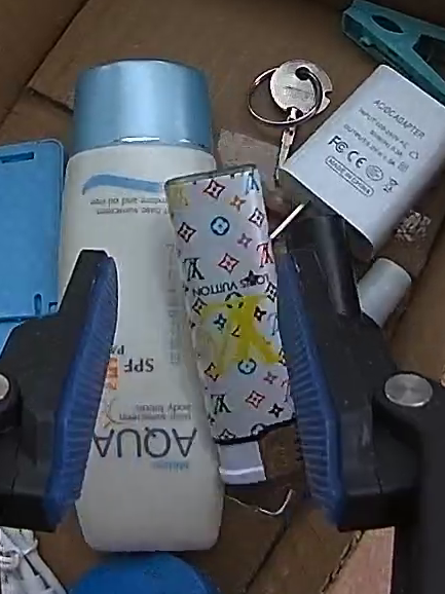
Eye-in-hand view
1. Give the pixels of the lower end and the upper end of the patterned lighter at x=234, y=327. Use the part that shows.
x=256, y=483 and x=212, y=170
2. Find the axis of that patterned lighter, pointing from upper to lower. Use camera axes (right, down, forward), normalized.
(0.14, 0.99, 0.04)
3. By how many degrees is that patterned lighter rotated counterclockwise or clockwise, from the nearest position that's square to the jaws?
9 deg counterclockwise
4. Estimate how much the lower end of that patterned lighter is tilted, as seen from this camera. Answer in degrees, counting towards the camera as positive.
-5
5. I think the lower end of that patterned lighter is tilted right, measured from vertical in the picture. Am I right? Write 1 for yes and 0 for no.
1
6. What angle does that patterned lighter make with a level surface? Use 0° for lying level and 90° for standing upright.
13 deg
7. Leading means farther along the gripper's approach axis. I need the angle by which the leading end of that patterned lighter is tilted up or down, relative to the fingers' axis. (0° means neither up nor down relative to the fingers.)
59 deg up
